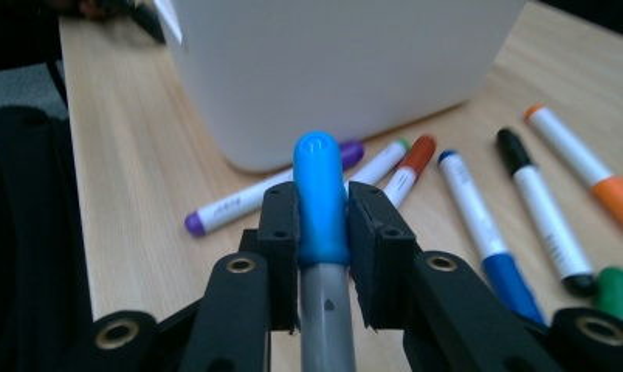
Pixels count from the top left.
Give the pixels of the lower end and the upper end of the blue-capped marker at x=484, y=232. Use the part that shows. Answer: x=529, y=326 and x=445, y=151
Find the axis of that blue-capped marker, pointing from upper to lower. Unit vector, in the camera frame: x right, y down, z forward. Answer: [0.06, 0.74, -0.67]
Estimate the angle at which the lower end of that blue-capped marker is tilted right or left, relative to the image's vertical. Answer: right by 26°
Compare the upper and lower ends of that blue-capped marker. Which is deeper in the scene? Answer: upper
